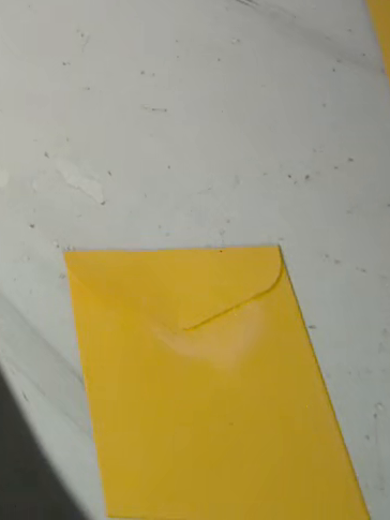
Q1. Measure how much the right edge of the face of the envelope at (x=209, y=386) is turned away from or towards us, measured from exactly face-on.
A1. 4 degrees away

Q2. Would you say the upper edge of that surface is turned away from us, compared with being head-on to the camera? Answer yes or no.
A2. Yes

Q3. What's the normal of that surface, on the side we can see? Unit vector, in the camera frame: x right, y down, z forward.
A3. [0.07, -0.25, -0.96]

